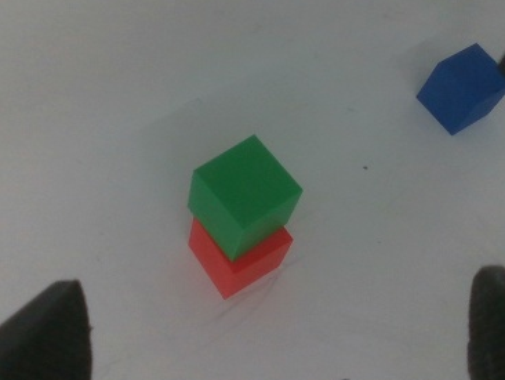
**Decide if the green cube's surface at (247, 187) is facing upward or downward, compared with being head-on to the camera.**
Up.

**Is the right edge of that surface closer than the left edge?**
No.

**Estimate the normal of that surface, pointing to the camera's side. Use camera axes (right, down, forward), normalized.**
(0.17, -0.39, -0.90)

